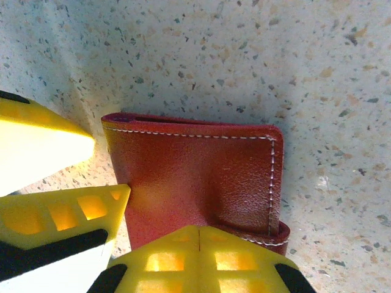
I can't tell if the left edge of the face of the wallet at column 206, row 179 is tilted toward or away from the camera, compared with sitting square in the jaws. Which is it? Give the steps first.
Normal (right, down, forward): (-0.40, 0.40, -0.82)
Line between the fingertips: (1.00, -0.01, -0.01)
Result: Away from the camera.
